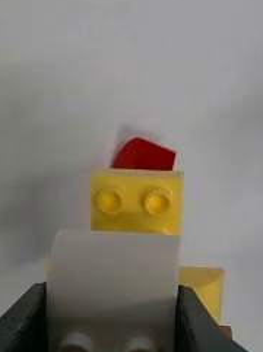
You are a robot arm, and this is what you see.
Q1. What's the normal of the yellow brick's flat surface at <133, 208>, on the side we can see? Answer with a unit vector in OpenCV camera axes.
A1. (0.07, 0.14, -0.99)

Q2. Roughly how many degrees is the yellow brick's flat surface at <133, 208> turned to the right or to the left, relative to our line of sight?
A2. right by 4 degrees

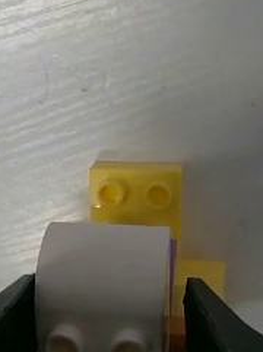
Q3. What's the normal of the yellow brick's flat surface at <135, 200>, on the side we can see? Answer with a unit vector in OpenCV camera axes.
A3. (-0.03, 0.20, -0.98)

